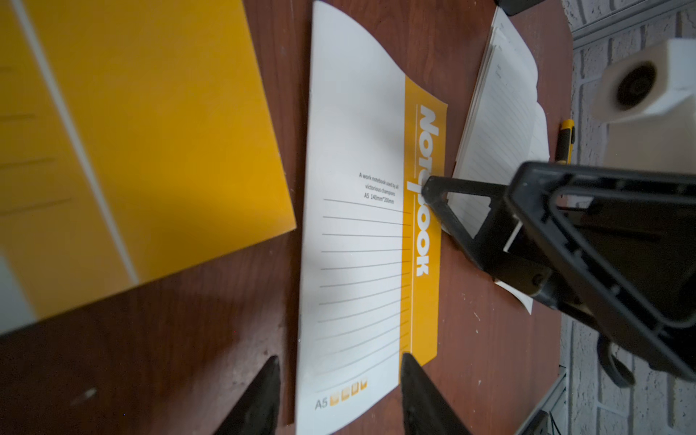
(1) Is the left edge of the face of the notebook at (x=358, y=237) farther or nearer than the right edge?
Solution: nearer
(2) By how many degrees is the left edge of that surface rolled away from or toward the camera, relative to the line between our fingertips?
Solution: toward by 40°
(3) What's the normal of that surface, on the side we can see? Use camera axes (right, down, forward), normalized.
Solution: (0.65, 0.00, -0.76)
